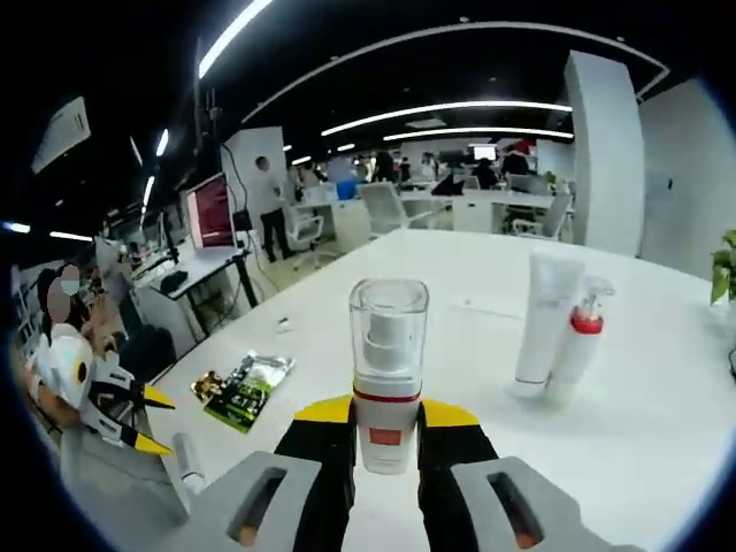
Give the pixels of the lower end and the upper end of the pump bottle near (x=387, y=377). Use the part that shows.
(x=386, y=474) and (x=388, y=278)
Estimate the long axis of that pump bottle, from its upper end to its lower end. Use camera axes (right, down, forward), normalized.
x=0.02, y=0.98, z=0.21
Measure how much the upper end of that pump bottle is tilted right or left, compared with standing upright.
Right by 8°.
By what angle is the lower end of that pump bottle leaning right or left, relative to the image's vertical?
Left by 1°.
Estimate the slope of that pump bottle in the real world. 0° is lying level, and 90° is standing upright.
77°.
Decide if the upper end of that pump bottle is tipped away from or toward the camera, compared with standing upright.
Away from the camera.
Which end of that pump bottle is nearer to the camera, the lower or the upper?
The upper end.
